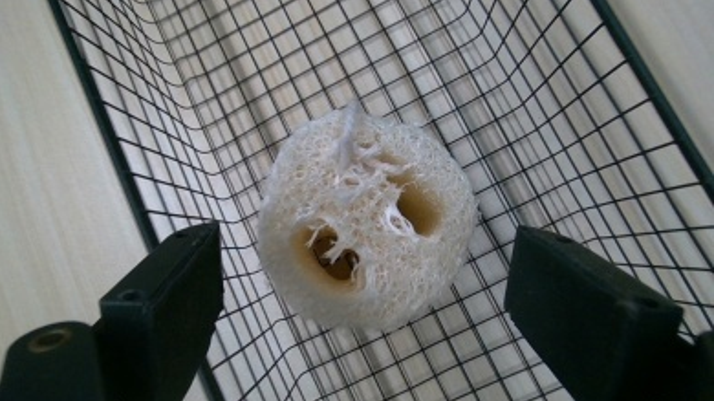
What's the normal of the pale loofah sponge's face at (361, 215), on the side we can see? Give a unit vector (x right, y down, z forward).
x=0.02, y=0.11, z=-0.99
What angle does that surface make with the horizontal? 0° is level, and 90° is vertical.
13°.
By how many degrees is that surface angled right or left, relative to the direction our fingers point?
Left by 4°.
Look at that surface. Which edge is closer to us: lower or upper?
Upper.
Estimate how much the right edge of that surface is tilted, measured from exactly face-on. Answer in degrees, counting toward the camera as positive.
-2
